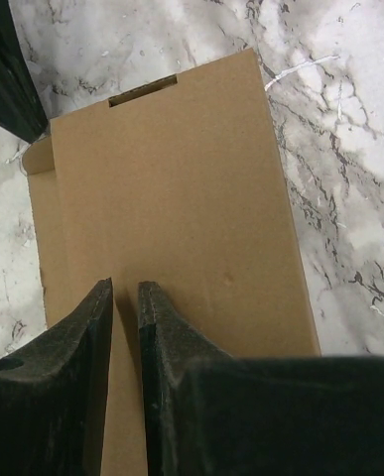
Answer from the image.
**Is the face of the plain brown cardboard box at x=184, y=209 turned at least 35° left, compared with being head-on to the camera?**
No

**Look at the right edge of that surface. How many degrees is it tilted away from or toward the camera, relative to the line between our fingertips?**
23° toward the camera

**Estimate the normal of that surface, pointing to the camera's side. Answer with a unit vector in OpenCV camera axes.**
[-0.26, -0.06, -0.96]

